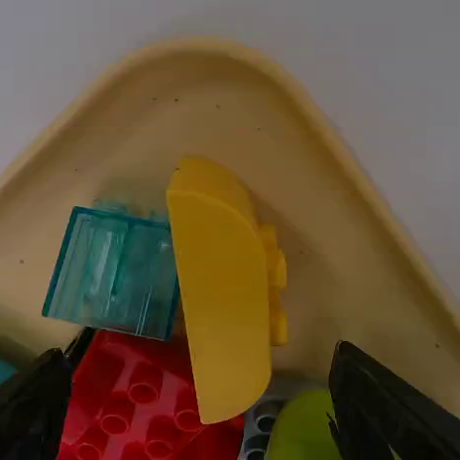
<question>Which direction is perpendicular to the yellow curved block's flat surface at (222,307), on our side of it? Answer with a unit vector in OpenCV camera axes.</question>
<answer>x=0.05, y=0.35, z=-0.94</answer>
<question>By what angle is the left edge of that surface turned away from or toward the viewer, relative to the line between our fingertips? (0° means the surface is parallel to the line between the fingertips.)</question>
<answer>Away from the viewer by 2 degrees.</answer>
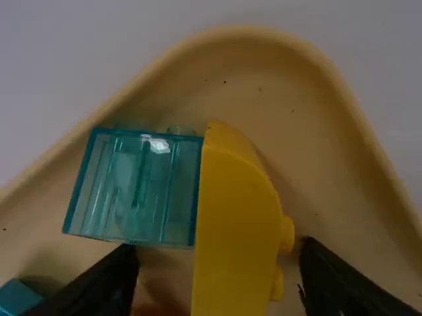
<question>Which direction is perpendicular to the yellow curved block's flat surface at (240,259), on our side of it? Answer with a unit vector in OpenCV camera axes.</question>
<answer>x=-0.01, y=0.23, z=-0.97</answer>
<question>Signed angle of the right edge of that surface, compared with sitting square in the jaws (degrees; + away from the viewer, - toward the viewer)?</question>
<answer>1</answer>
